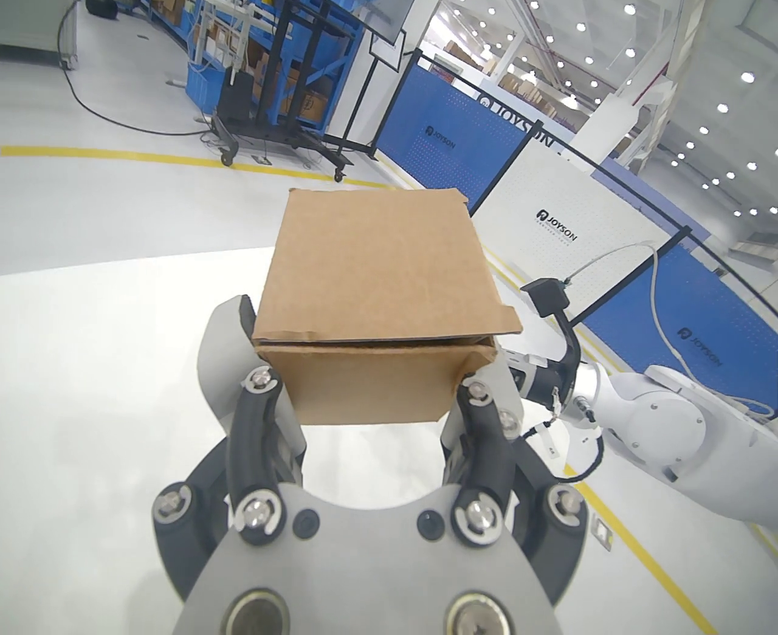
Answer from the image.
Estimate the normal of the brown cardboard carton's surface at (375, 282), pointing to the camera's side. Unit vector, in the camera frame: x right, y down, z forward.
(0.10, -0.57, -0.82)
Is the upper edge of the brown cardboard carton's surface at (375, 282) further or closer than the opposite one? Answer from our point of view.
further
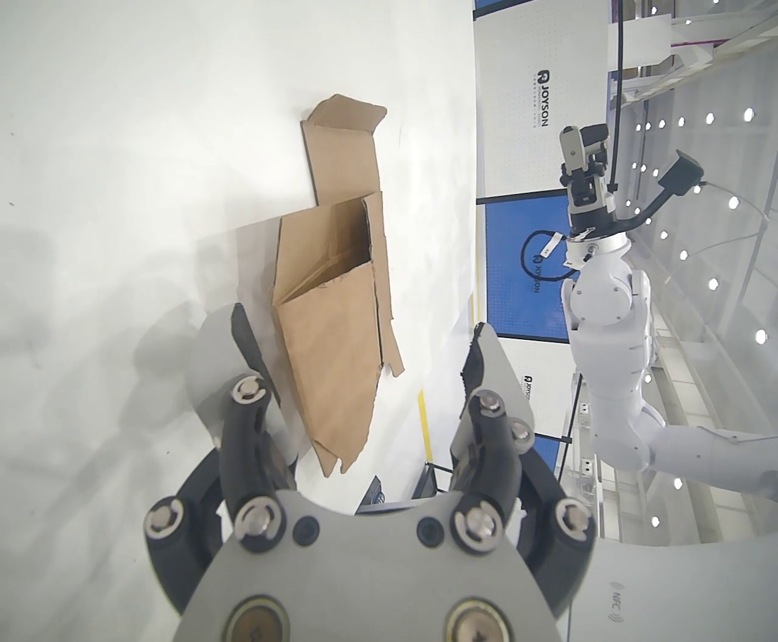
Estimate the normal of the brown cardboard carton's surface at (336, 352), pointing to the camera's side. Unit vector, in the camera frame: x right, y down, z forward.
(0.89, 0.16, -0.43)
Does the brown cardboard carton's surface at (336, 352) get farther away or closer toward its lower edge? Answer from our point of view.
farther away
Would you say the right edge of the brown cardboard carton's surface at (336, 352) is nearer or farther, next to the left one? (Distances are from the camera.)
farther
